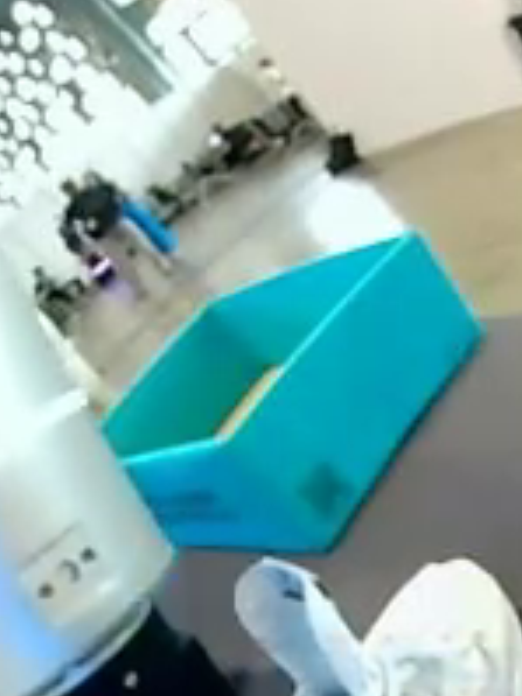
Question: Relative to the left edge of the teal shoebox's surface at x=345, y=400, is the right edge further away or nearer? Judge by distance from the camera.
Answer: Further away.

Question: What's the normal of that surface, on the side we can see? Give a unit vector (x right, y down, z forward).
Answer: [0.56, -0.16, -0.81]

